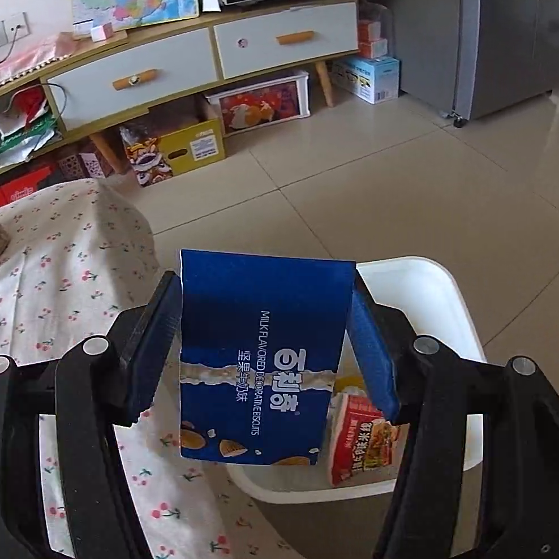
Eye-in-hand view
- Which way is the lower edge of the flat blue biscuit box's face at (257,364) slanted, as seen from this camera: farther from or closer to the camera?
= farther
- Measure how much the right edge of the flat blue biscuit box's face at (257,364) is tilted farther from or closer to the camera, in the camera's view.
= 0°
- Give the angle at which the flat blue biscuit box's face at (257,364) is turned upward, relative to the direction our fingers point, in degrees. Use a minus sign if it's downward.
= 13
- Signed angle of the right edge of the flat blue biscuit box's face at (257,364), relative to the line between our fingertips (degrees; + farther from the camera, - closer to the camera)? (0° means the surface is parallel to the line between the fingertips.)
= 0
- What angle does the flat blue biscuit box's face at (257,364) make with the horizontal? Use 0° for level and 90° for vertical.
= 53°
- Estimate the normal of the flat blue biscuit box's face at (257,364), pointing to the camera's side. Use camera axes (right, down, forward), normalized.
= [0.06, 0.28, -0.96]
